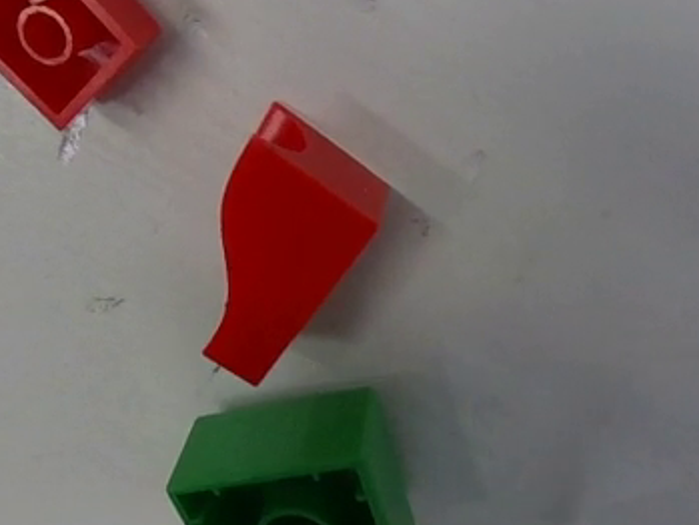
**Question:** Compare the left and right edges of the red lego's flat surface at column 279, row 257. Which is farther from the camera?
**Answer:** left

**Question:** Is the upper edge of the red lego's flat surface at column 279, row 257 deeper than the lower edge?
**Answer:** no

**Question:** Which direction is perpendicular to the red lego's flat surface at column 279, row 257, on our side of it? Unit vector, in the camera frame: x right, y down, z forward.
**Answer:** x=-0.08, y=0.41, z=-0.91

